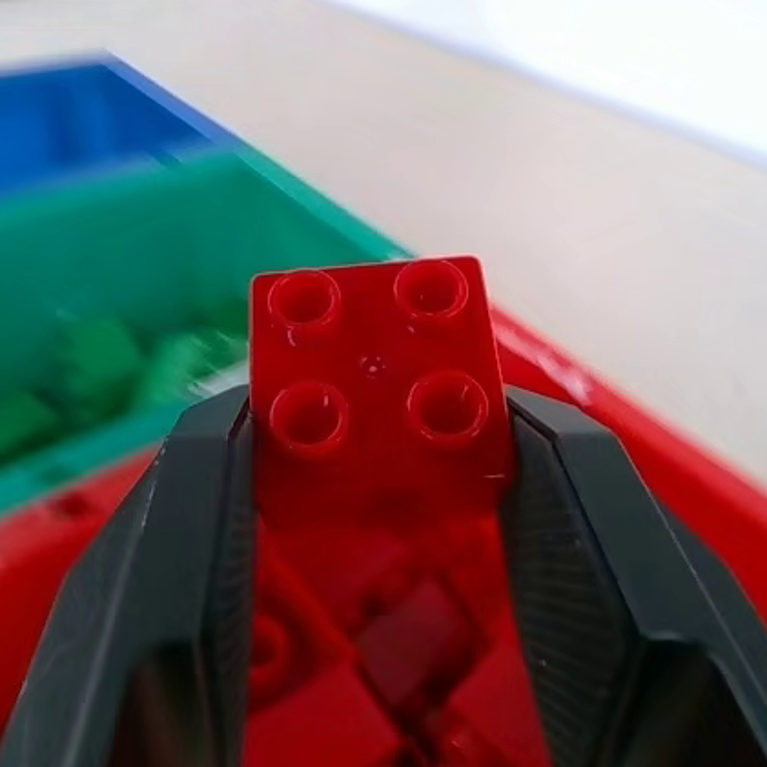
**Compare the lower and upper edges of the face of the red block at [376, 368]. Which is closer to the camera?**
the lower edge

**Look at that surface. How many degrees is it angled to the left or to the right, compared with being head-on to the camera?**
2 deg to the left

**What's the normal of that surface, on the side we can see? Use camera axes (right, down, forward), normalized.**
(-0.02, -0.35, -0.94)

